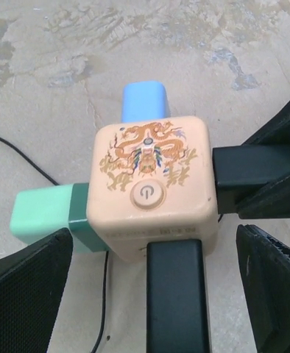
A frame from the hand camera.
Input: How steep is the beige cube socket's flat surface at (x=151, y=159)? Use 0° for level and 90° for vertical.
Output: 20 deg
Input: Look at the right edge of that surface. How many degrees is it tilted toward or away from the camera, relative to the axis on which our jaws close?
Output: 7 deg toward
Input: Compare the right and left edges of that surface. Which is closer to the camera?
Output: Right
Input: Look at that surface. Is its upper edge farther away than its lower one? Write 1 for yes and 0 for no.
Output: 1
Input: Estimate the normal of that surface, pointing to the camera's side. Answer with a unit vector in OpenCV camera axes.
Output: x=-0.19, y=-0.49, z=-0.85
